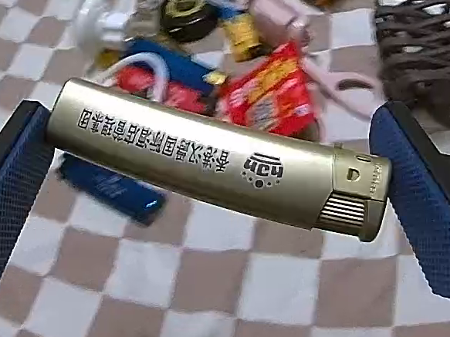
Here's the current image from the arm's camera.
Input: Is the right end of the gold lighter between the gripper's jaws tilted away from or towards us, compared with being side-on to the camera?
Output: towards us
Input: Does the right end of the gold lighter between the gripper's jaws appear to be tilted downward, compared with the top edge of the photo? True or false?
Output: true
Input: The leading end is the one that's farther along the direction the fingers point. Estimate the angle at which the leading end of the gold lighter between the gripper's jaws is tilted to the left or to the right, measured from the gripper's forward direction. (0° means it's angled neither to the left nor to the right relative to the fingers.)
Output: 71° to the left
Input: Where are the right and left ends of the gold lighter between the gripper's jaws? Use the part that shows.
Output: (385,208) and (53,103)
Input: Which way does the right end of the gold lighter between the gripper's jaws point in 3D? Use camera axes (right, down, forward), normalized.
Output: [0.94, 0.30, -0.15]
